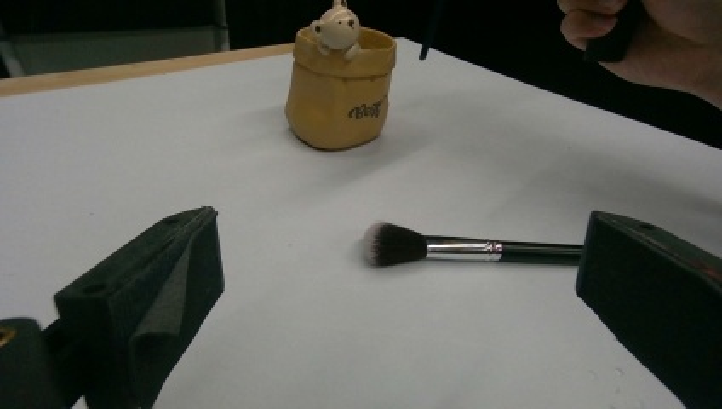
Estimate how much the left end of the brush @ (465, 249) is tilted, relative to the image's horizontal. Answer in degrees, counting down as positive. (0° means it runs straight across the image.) -3
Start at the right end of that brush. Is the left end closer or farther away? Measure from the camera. closer
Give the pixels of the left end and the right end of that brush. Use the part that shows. (364, 243) and (581, 256)
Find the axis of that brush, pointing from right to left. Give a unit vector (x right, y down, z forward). x=-0.98, y=-0.08, z=-0.18
